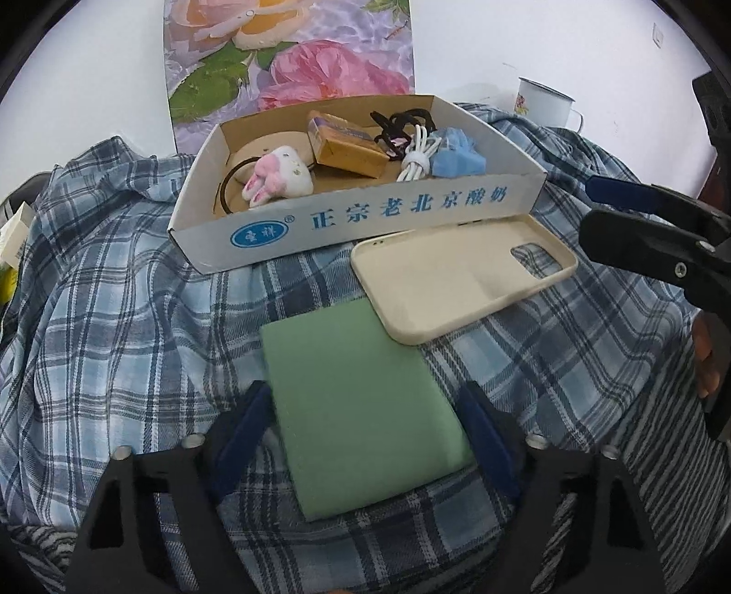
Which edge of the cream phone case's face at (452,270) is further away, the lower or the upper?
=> Upper.
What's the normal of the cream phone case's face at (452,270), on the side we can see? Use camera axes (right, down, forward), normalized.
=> (0.02, -0.60, -0.80)
